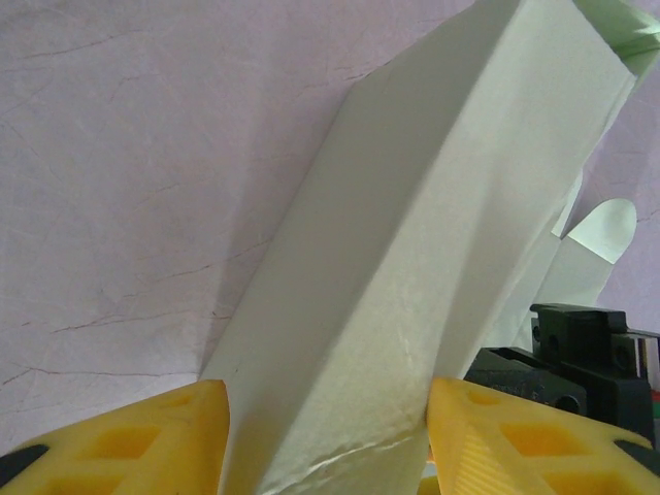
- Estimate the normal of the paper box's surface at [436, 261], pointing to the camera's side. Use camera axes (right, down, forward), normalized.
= x=0.32, y=0.12, z=-0.94
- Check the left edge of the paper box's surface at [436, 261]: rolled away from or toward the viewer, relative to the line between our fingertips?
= toward the viewer
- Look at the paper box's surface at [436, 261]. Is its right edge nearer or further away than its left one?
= further away
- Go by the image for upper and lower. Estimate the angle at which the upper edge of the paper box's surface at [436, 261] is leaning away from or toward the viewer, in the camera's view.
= toward the viewer by 11°
